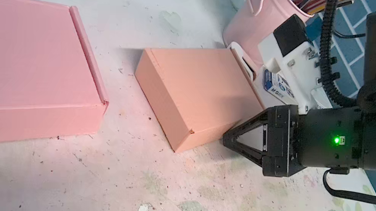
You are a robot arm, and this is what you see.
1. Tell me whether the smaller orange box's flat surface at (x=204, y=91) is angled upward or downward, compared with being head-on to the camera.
Upward
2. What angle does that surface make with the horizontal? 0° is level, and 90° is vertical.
1 degree
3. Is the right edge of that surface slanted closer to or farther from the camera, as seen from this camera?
Farther from the camera
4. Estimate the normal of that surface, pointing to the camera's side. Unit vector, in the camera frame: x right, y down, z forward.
[0.51, -0.54, -0.67]
